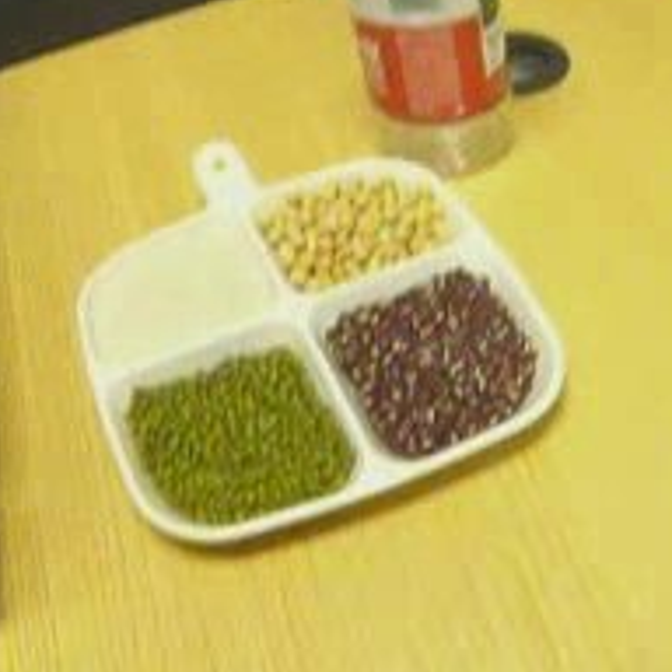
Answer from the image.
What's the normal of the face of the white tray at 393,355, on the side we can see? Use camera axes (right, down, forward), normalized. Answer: (-0.19, -0.63, -0.75)
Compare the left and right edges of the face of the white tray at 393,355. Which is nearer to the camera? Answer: Right
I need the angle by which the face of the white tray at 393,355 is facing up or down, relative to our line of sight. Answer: Up by 39°
